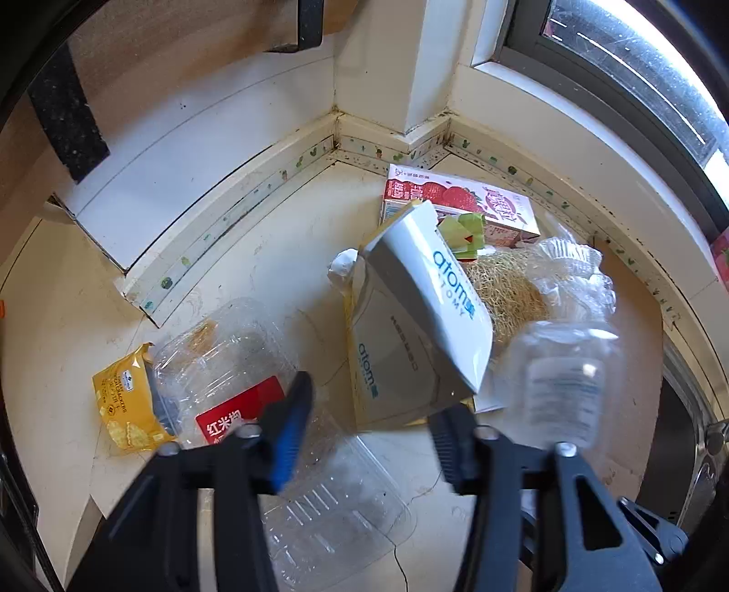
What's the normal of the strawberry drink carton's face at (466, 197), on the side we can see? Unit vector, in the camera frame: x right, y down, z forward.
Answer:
(0.06, -0.44, -0.89)
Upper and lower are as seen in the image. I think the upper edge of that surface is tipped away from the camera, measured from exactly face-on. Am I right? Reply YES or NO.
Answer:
YES
